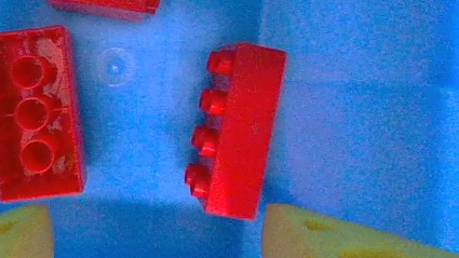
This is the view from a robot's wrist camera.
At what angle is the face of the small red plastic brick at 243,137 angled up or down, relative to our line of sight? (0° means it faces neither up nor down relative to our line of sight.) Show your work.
Normal (right, down, forward): [0.20, 0.17, -0.96]
Result: down by 11°
